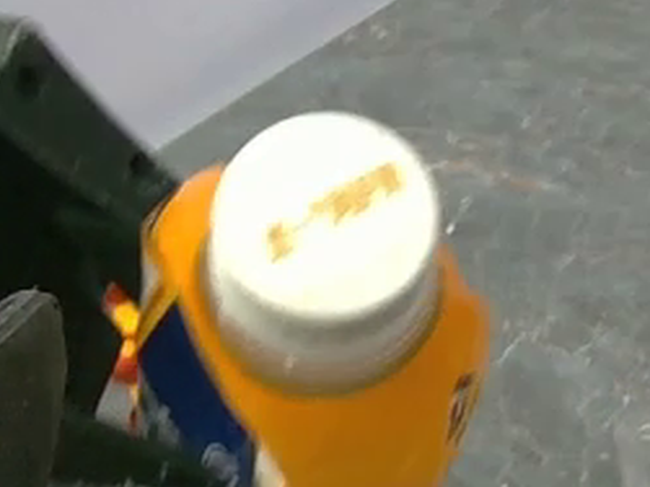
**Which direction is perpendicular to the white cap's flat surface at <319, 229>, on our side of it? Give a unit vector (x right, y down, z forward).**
(-0.06, -0.37, -0.93)

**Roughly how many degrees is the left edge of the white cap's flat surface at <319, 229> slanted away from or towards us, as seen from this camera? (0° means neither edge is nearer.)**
away by 4 degrees

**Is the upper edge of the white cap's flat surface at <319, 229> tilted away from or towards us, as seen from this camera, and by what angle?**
away by 22 degrees

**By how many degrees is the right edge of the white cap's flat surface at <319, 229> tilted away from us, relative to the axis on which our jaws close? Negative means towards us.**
-1

